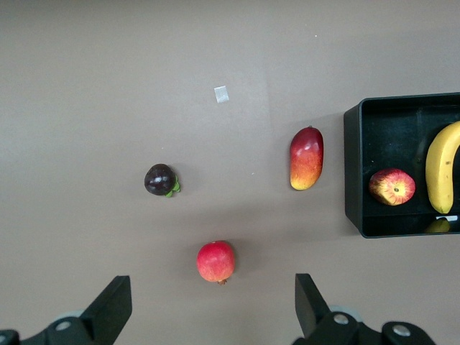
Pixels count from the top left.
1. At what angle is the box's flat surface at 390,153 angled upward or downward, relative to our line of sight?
3° down
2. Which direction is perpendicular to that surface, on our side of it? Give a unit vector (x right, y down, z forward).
x=-0.03, y=0.11, z=-0.99
